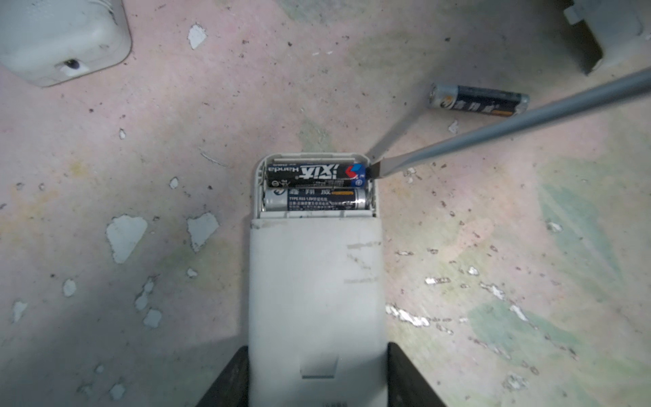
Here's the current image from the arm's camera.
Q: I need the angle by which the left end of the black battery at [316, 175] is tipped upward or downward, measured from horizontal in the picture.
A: 0°
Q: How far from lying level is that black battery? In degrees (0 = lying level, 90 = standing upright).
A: 1°
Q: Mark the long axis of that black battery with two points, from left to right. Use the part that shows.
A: [266, 175] and [365, 176]
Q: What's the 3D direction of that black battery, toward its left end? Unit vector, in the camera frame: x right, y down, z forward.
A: [-1.00, -0.01, -0.02]
